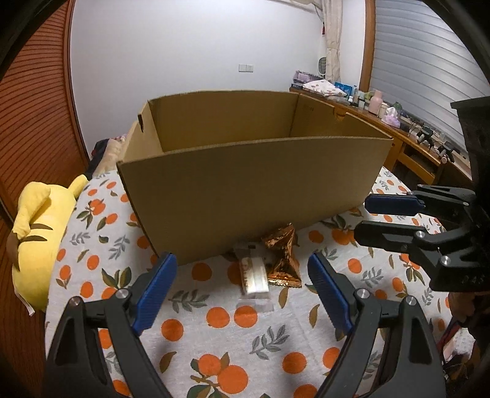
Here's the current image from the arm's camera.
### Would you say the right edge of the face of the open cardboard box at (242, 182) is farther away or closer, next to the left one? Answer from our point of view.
farther away

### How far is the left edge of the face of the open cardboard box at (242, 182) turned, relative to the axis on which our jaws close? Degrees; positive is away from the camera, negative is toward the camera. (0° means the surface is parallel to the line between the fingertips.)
-22

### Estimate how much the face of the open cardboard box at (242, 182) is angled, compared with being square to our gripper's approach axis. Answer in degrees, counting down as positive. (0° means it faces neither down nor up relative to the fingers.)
30

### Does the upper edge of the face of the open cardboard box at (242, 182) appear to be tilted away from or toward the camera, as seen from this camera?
toward

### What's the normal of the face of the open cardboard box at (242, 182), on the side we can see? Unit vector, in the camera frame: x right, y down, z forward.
(0.38, 0.65, -0.66)

